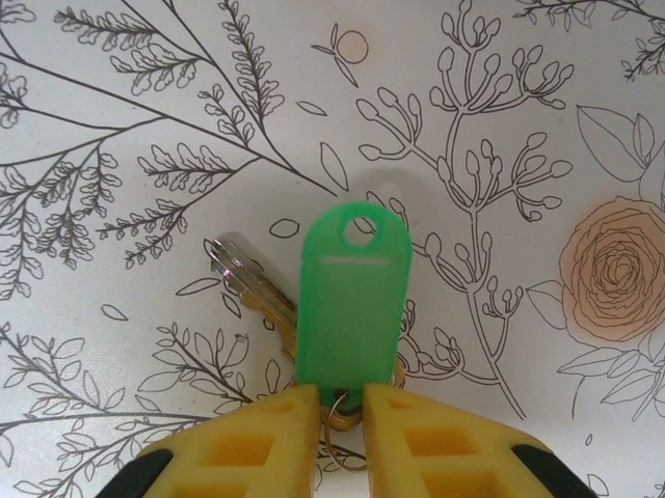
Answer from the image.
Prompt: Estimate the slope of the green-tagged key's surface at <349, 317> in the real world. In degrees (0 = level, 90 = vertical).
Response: 11°.

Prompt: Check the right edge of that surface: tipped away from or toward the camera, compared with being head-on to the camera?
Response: Away.

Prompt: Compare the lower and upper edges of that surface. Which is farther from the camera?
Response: Lower.

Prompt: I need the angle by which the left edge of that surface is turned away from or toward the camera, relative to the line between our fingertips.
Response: Toward by 5°.

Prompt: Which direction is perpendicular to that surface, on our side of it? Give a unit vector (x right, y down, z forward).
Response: [0.09, 0.29, -0.95]

